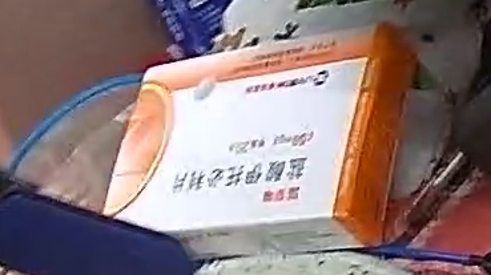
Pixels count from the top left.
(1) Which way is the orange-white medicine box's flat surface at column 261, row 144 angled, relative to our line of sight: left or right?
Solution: Left.
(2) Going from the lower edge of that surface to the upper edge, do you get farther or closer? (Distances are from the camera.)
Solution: Farther.
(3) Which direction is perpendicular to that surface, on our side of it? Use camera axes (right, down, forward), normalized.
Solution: [-0.59, -0.50, -0.64]
